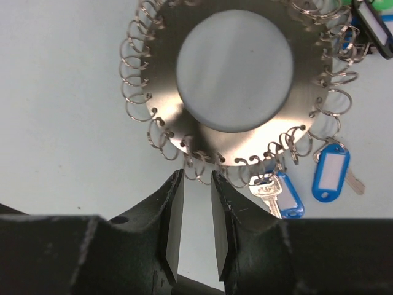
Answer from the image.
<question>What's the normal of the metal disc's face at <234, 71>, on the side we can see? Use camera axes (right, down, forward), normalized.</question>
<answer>x=-0.07, y=0.18, z=-0.98</answer>
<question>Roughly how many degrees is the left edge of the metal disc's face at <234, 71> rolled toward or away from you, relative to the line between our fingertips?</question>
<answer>away from me by 3°</answer>
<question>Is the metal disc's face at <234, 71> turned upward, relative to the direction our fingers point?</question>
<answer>yes</answer>
